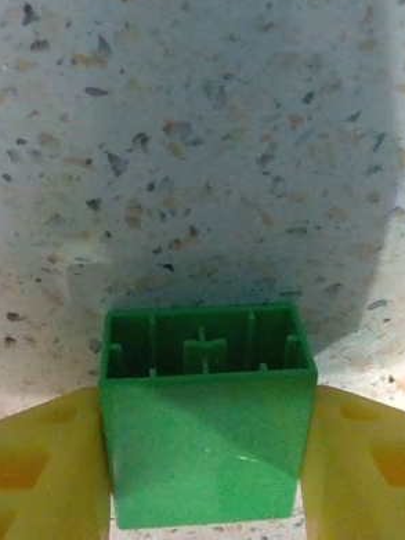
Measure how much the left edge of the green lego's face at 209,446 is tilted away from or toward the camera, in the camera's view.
5 deg toward the camera.
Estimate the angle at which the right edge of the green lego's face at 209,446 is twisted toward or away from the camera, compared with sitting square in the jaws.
3 deg away from the camera.
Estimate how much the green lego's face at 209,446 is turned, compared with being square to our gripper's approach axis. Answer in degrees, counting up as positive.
-1
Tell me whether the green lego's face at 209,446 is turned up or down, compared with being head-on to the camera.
Down.
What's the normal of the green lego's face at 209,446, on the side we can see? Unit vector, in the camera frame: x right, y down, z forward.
[0.05, 0.55, -0.84]
